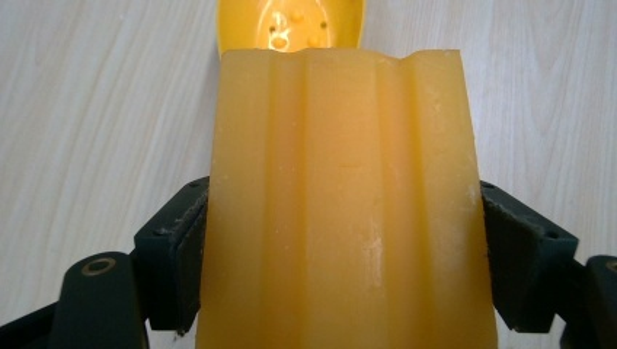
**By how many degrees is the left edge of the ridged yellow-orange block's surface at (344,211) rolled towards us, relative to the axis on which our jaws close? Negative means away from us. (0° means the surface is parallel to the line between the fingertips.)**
-2

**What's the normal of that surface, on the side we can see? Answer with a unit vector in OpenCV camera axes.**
x=-0.03, y=-0.19, z=-0.98

